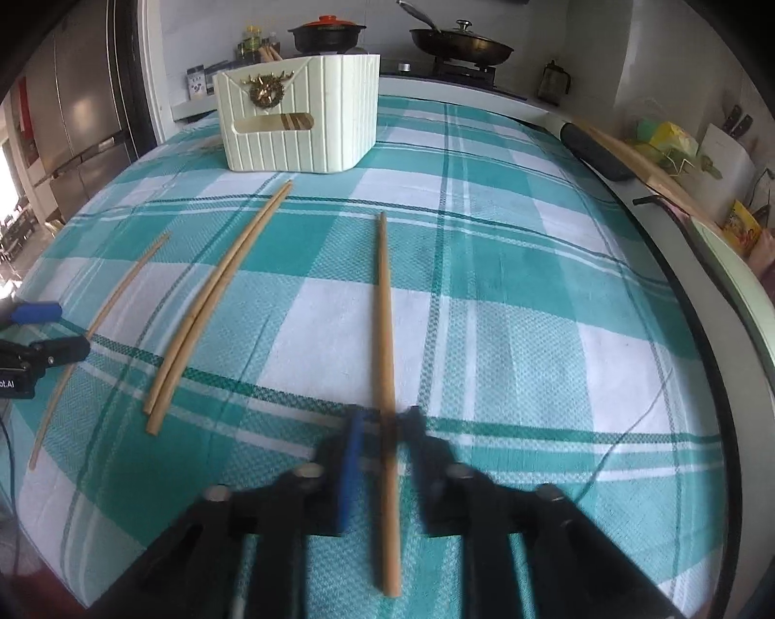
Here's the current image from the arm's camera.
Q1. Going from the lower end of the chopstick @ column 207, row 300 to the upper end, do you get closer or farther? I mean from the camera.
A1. farther

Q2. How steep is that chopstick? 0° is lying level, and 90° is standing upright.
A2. 0 degrees

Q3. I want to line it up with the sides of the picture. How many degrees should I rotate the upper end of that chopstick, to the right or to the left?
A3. turn it 30 degrees to the left

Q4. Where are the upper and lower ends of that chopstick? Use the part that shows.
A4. column 291, row 181 and column 147, row 432

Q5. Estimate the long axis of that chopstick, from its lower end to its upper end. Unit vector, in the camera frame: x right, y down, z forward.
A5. x=0.12, y=-0.76, z=0.64

